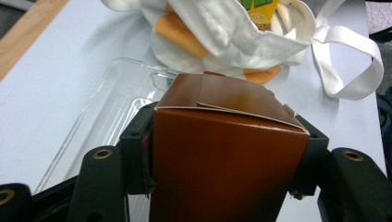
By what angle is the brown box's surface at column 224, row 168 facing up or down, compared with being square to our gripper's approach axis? Down by 1 deg
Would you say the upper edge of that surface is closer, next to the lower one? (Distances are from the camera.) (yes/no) Yes
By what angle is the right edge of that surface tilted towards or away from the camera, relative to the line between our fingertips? Towards the camera by 3 deg
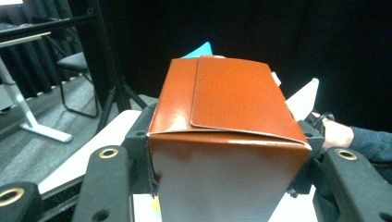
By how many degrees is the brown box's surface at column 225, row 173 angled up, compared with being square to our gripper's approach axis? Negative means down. -18
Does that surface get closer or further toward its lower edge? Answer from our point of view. Further
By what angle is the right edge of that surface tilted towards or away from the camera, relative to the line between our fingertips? Towards the camera by 2 deg
